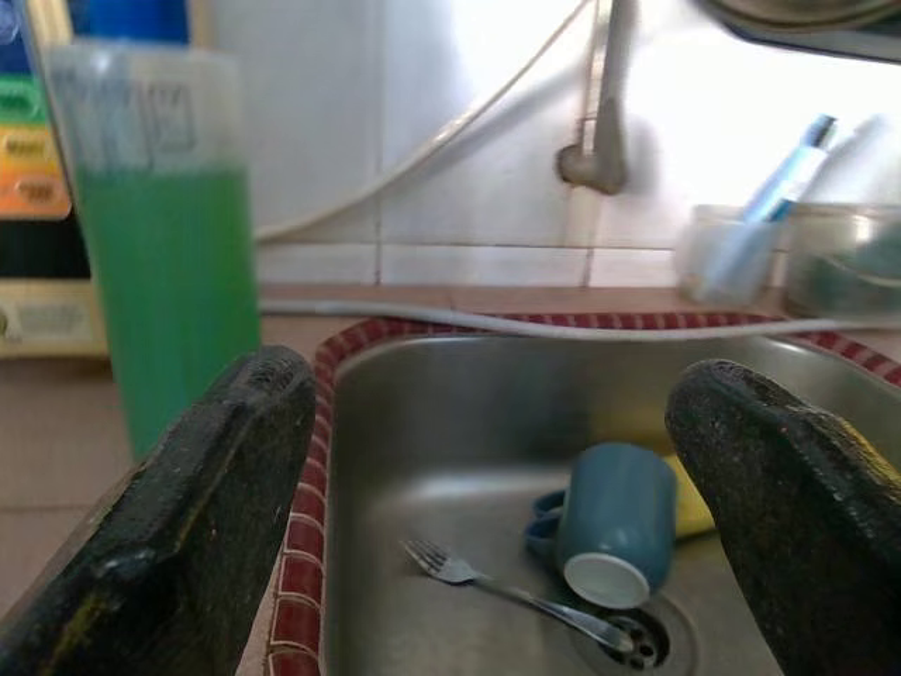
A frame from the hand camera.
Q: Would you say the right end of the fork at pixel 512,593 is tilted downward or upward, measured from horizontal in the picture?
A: Downward.
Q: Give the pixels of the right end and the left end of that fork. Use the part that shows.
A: 635,643 and 399,547
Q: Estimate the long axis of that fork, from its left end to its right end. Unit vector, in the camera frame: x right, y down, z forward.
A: x=0.91, y=0.24, z=-0.35
